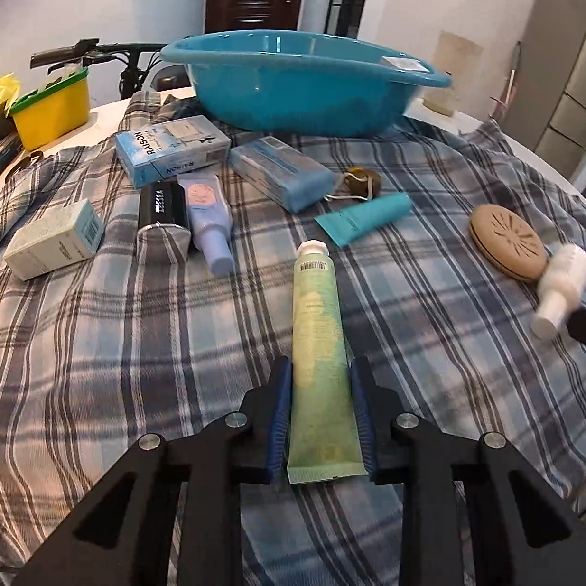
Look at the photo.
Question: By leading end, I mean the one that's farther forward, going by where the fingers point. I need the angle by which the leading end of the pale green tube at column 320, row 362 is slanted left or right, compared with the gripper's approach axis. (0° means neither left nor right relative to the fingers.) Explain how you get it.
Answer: Ends: upper column 312, row 241; lower column 328, row 483
Axis, lower to upper (right, down, forward): [0.00, -0.77, 0.64]
Fingers: [0.08, -0.27, 0.96]
Result: 4 degrees left.

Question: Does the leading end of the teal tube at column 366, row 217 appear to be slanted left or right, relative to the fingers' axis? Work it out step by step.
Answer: Ends: right column 411, row 199; left column 322, row 236
Axis, left to right (right, down, forward): [0.87, -0.44, 0.23]
Fingers: [0.08, -0.27, 0.96]
Result: Right.

